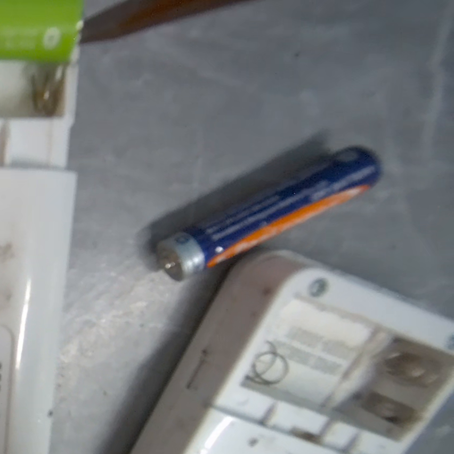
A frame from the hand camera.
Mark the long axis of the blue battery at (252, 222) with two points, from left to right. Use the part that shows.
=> (162, 267) and (378, 160)
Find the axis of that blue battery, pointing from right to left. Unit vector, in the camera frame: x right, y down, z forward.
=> [-0.75, 0.40, -0.53]
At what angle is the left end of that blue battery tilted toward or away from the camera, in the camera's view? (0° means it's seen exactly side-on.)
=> 36 degrees toward
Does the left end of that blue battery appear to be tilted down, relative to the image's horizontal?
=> yes
